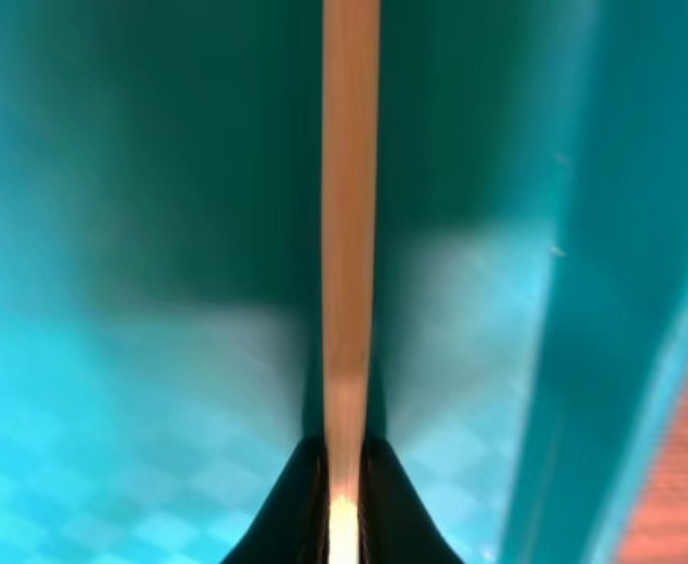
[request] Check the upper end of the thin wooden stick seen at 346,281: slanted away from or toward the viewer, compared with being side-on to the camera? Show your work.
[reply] Ends: upper 352,0; lower 340,562
Axis, lower to upper (right, down, forward): (0.02, -0.89, -0.45)
Result: toward the viewer
